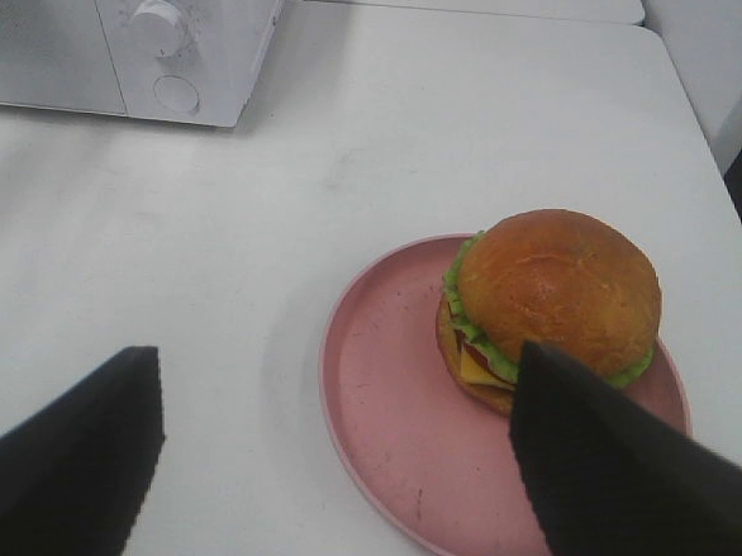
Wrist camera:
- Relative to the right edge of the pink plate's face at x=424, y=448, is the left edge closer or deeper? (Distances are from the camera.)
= Closer.
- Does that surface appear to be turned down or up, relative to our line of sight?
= Up.
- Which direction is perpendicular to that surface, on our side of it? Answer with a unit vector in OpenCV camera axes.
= x=0.08, y=-0.59, z=-0.81
